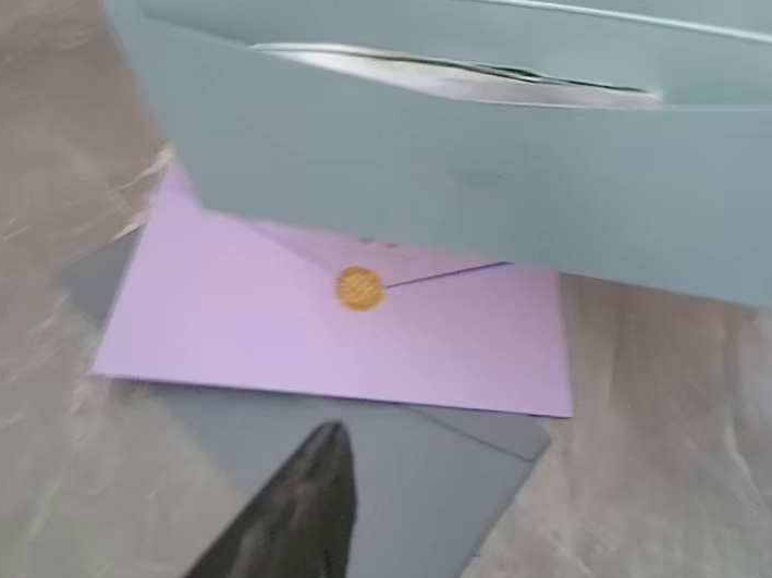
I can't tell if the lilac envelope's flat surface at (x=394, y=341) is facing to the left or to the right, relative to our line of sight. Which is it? To the right.
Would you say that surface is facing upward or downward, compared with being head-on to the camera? Upward.
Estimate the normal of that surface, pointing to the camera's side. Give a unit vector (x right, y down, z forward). (0.26, -0.50, -0.83)
